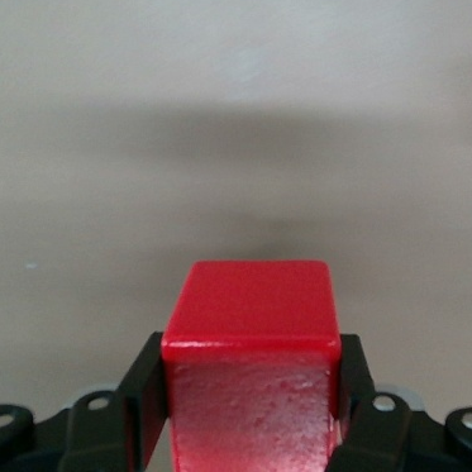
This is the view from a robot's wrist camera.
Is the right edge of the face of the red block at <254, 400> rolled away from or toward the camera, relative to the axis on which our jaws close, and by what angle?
0 degrees
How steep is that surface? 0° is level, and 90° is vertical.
2 degrees
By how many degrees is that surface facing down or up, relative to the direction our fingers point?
Down by 7 degrees
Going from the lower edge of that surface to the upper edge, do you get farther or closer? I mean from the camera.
Closer
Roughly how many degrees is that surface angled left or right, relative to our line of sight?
Left by 4 degrees
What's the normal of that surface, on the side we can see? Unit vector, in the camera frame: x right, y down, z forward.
[-0.09, 0.34, -0.94]
